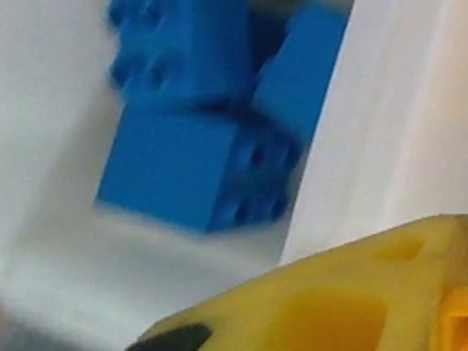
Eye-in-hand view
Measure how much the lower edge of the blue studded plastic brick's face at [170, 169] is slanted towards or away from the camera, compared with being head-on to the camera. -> 5 deg away
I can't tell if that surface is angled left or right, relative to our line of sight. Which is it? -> left
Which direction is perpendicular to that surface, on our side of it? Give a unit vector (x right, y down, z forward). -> [-0.62, 0.08, -0.78]
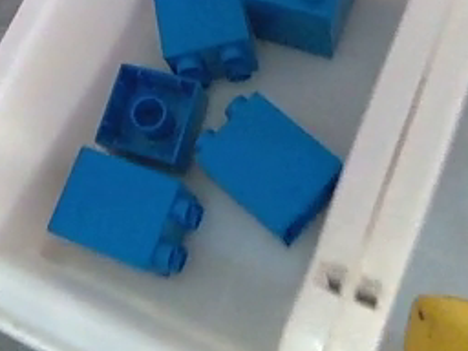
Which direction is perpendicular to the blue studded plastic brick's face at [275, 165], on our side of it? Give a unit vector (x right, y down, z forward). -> [-0.17, -0.19, -0.97]
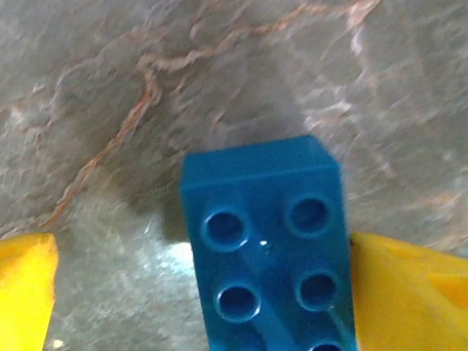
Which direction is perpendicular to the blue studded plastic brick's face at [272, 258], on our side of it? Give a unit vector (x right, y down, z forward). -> [0.04, 0.37, -0.93]
